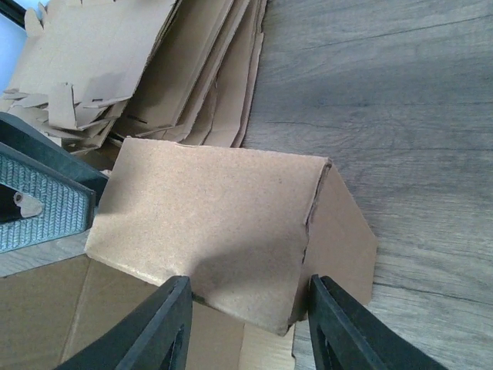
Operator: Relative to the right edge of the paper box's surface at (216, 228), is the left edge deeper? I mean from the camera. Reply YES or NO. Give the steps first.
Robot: Normal (right, down, forward): [-0.43, -0.28, -0.86]
Result: YES
